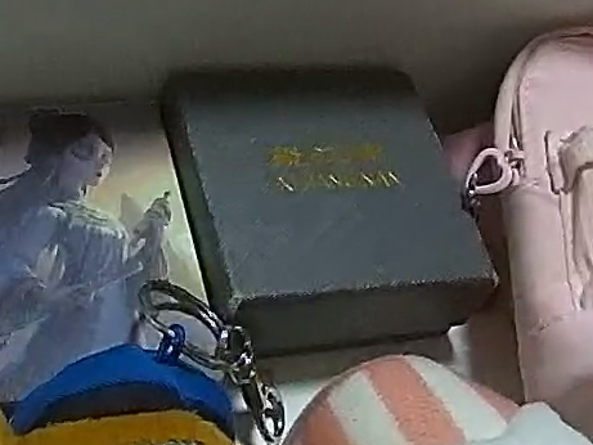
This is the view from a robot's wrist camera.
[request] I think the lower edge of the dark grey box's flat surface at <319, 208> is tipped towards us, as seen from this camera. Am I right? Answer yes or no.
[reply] yes
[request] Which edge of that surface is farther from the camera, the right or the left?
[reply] right
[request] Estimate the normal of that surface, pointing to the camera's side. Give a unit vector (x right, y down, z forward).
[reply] [0.26, -0.57, -0.78]
